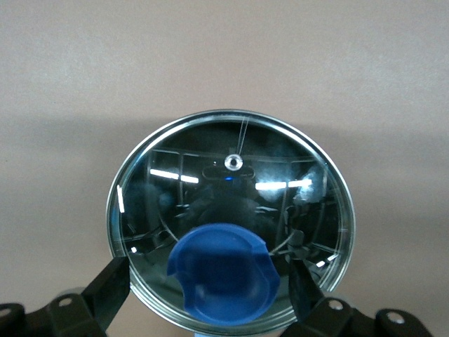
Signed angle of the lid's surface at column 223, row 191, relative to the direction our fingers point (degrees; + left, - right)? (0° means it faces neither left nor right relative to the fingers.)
4
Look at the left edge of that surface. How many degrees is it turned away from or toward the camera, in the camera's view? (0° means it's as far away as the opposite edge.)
away by 5 deg
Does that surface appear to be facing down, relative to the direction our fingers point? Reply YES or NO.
YES
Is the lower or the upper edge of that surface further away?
lower
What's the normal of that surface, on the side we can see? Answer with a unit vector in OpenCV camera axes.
[-0.07, 0.23, -0.97]
